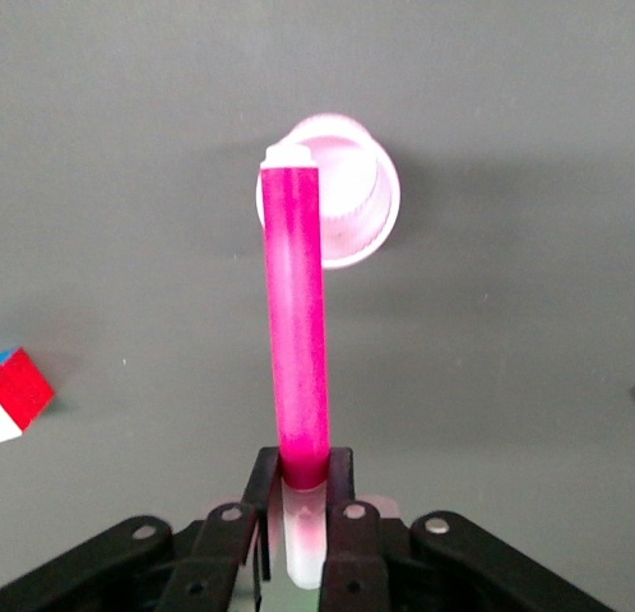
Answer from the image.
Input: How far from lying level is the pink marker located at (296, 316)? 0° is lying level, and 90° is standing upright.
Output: 14 degrees.
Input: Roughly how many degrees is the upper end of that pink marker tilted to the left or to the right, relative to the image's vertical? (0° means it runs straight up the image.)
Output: To the left by 3 degrees.
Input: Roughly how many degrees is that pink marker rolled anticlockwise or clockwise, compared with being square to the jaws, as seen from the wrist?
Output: Anticlockwise by 1 degree.
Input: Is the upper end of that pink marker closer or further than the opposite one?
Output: Closer.
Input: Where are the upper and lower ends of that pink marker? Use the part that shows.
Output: (287, 144) and (306, 489)
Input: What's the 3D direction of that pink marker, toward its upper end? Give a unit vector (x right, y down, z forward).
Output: [-0.04, -0.98, -0.20]
